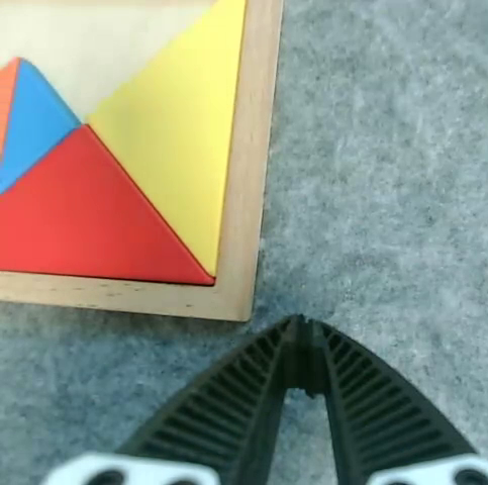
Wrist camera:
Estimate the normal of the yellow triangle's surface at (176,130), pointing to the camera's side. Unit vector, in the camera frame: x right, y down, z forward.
(-0.26, -0.15, -0.95)

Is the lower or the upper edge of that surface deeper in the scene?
the upper edge

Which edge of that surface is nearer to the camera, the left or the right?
the right edge

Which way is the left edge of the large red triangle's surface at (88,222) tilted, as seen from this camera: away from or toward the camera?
away from the camera

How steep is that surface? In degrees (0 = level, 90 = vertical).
1°

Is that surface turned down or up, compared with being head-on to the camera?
up

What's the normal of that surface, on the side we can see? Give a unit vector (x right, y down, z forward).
(-0.29, -0.14, -0.95)

